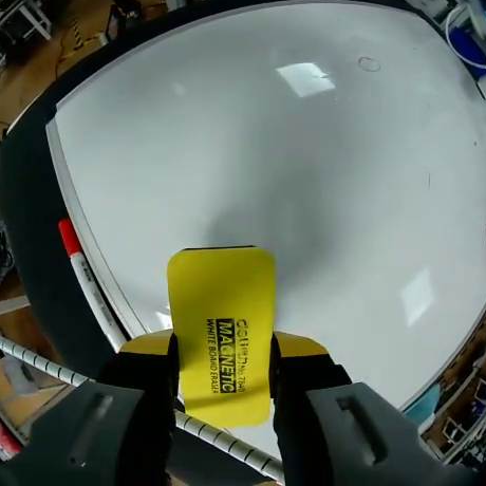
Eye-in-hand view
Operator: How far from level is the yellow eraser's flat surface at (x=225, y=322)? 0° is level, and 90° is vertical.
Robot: 6°.
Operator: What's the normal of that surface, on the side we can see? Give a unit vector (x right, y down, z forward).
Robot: x=0.12, y=-0.07, z=-0.99
